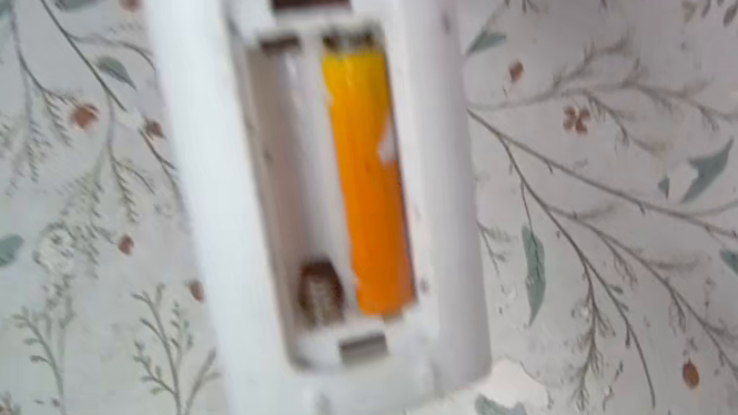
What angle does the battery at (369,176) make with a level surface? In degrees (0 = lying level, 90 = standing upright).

38 deg

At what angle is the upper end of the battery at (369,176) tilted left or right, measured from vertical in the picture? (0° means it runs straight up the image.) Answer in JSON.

{"direction": "left", "degrees": 7}

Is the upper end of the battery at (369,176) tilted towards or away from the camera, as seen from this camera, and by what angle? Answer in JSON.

{"direction": "towards", "degrees": 13}

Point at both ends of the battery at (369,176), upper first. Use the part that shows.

(351,34) and (387,317)

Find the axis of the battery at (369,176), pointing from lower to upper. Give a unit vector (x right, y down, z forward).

[-0.13, -0.96, -0.25]

